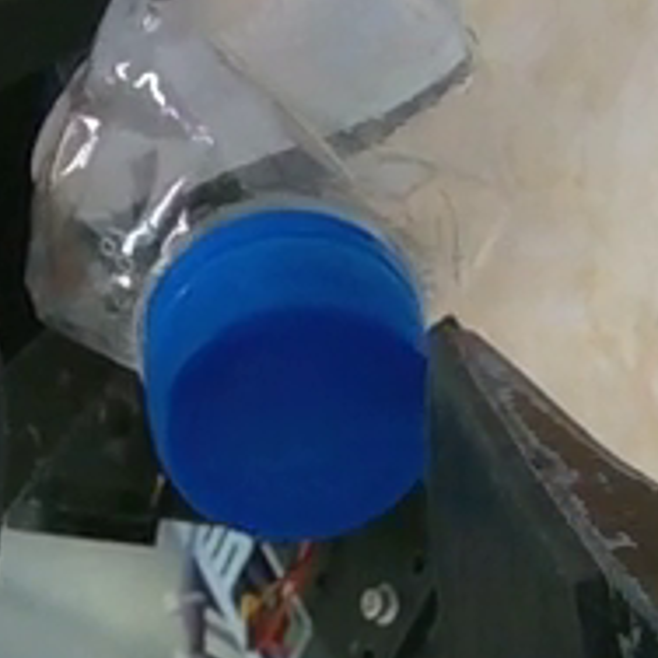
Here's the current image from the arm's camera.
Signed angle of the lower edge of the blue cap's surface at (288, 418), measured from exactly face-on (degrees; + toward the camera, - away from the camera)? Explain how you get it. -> Normal (right, down, forward): (0.08, 0.49, -0.87)
Result: -33
